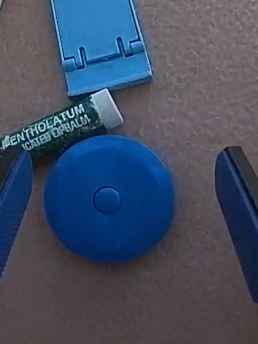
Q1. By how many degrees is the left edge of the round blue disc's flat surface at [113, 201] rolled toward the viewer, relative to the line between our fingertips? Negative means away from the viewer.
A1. -7

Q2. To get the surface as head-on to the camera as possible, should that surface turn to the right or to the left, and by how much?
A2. Turn it right by 8°

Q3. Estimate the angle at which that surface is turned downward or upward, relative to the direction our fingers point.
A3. Up by 33°

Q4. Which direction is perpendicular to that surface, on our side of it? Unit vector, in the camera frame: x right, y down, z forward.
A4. (-0.10, -0.01, -0.99)

